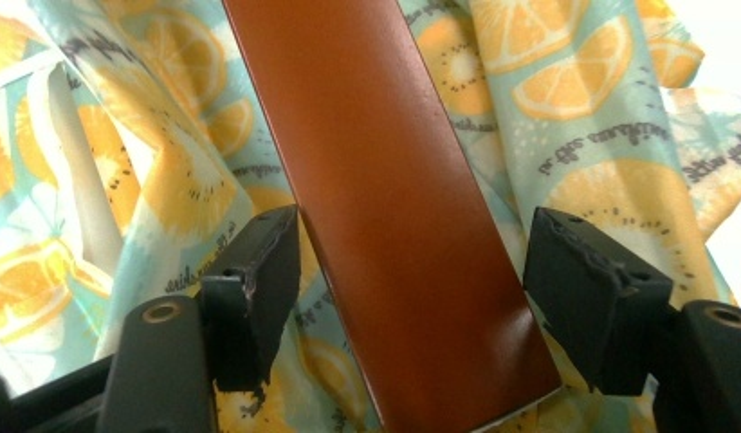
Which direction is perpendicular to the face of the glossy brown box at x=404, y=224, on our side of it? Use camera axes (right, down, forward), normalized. x=0.01, y=-0.16, z=-0.99
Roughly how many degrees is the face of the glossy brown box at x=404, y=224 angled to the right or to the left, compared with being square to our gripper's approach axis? Right by 1 degree
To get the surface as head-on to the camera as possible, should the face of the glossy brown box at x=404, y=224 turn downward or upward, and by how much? Turn it down by 8 degrees
